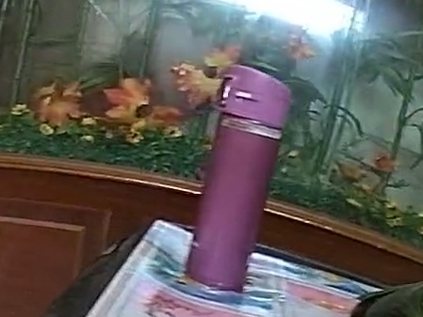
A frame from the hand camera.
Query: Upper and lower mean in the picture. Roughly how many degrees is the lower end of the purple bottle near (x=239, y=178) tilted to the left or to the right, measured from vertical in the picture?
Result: left by 13°
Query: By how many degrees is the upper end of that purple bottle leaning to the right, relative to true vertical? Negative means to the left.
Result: -5
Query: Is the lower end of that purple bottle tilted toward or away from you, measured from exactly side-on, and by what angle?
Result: away by 7°
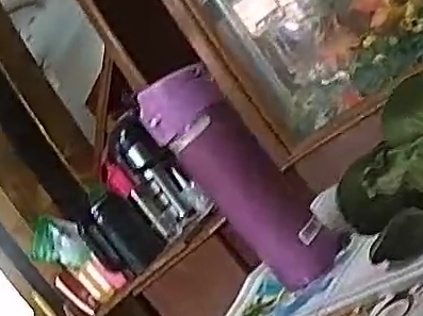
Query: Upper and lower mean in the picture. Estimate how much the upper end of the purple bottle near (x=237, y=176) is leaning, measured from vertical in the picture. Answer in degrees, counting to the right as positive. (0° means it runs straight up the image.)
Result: -39
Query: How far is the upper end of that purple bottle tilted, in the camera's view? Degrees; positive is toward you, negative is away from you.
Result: 4
